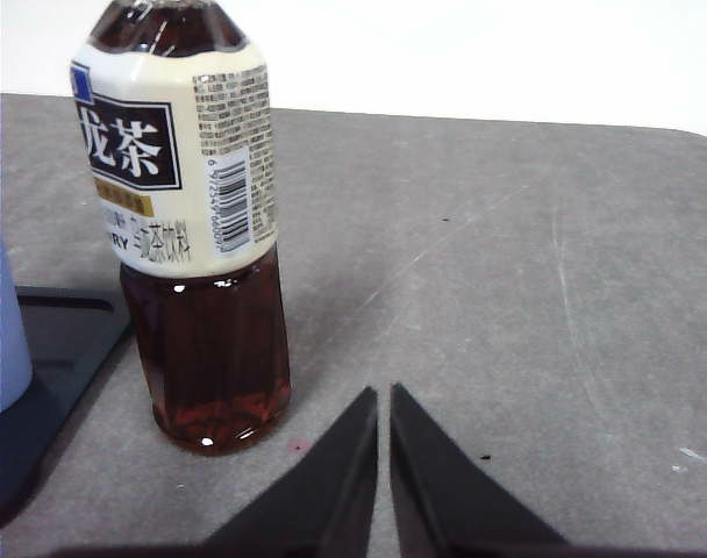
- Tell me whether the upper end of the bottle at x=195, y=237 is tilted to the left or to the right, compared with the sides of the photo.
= left
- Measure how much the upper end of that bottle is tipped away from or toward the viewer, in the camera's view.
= toward by 35°
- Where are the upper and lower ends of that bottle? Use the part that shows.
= x=146, y=0 and x=239, y=448
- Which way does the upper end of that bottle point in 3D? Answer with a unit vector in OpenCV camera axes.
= [-0.01, -0.82, -0.58]
